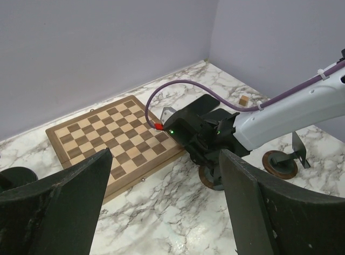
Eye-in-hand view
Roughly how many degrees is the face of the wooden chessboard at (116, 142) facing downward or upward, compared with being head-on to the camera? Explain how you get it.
Normal (right, down, forward): [0.05, -0.69, -0.72]
Result: up by 40°
